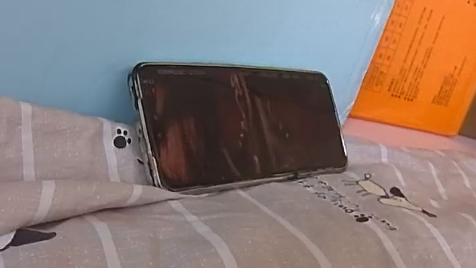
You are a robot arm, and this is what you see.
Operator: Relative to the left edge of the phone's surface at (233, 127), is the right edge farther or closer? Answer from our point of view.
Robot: farther
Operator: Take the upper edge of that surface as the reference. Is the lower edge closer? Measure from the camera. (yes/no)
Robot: yes
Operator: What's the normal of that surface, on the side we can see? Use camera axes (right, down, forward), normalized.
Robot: x=0.63, y=-0.29, z=-0.72
